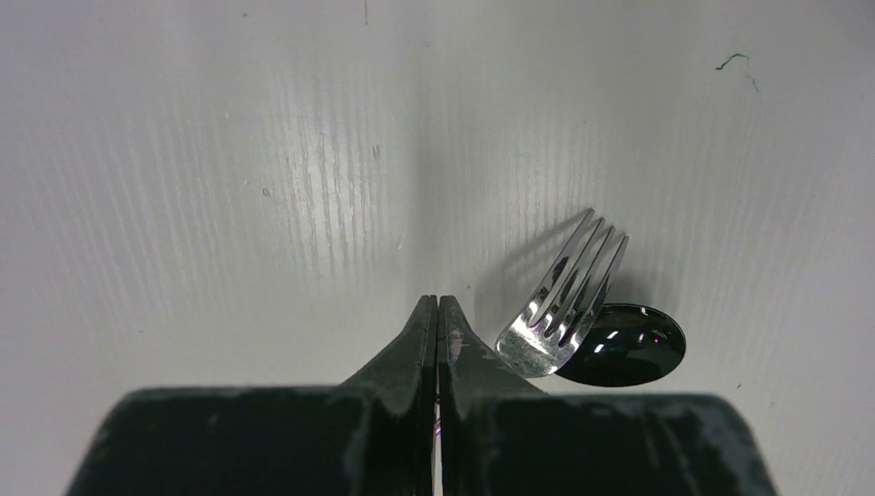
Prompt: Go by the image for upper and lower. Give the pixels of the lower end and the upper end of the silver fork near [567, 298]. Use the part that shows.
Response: [520, 374] and [613, 221]

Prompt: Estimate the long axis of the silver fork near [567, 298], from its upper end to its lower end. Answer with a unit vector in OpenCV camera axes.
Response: [-0.54, 0.84, -0.05]

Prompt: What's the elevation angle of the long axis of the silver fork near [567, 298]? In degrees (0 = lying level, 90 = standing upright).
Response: 19 degrees

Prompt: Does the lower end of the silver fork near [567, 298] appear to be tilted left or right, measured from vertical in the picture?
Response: left

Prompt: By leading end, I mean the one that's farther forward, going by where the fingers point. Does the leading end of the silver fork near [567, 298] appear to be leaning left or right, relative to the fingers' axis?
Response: right

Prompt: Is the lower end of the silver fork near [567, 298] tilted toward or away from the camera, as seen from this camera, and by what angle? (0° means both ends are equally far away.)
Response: 6 degrees toward the camera

